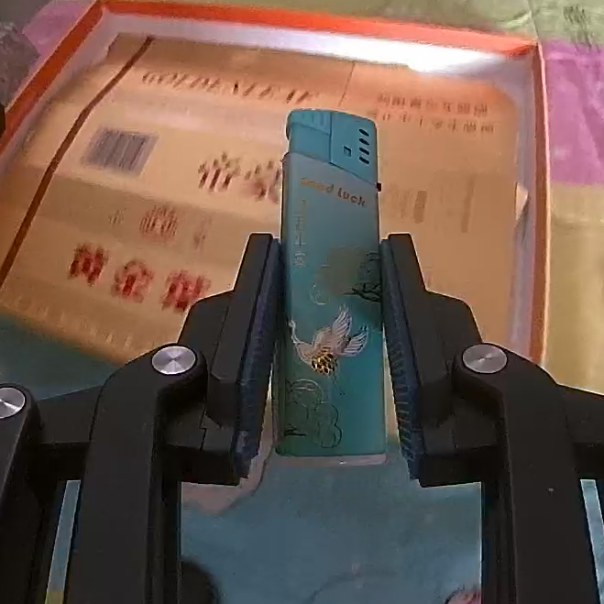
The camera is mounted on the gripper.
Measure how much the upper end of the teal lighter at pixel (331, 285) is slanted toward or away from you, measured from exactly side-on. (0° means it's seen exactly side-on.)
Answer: 15° away
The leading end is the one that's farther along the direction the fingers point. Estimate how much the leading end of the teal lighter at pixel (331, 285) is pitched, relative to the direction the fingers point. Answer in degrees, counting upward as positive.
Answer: 43
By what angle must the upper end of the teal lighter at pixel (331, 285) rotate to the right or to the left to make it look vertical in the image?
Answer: 0°
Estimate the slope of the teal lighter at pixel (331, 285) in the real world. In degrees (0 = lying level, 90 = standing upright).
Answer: 14°
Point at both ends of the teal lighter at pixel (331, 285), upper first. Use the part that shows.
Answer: (332, 109) and (330, 459)
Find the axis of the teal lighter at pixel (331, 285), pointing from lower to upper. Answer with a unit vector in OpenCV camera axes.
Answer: x=0.03, y=-0.98, z=0.20
